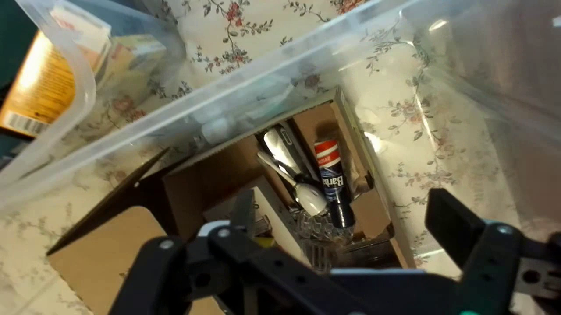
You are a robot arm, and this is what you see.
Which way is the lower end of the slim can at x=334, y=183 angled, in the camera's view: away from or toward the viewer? away
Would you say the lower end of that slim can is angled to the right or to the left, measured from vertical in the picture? right
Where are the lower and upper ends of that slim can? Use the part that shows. x=344, y=228 and x=324, y=140
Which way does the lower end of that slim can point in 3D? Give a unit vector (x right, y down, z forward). x=0.25, y=0.95, z=0.18
